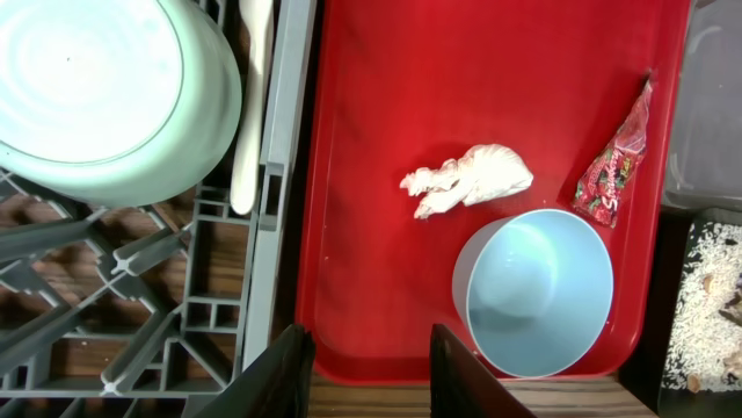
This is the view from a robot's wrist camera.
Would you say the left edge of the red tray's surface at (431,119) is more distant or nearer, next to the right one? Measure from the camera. nearer
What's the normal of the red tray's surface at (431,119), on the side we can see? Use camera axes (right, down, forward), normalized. x=0.24, y=0.07, z=-0.97
